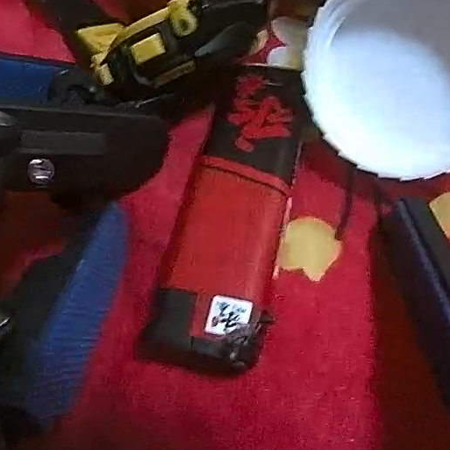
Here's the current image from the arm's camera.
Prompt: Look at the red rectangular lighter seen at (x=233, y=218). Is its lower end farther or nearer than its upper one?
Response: nearer

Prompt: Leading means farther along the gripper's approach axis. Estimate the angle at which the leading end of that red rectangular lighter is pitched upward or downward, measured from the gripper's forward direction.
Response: 29 degrees up

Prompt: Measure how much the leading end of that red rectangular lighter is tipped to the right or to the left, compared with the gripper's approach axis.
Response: 13 degrees right

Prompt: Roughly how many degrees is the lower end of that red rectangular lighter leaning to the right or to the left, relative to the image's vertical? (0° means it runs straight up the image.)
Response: 16 degrees left

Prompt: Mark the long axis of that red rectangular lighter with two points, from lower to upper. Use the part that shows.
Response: (x=189, y=371) and (x=276, y=64)

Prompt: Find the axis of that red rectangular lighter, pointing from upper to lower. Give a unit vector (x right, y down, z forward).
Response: x=-0.24, y=0.85, z=-0.47

